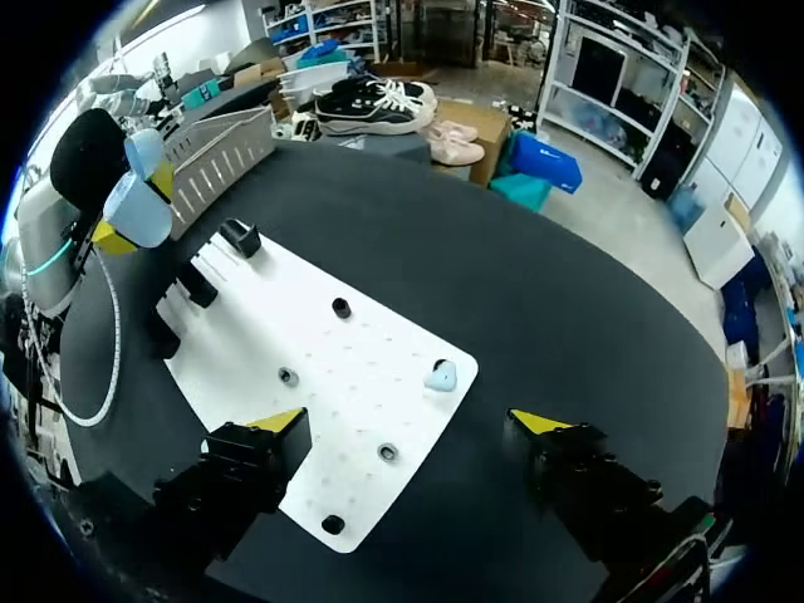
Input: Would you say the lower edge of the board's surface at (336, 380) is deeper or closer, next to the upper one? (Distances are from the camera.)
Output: closer
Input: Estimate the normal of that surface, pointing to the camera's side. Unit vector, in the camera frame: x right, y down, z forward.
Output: [-0.04, -0.49, -0.87]
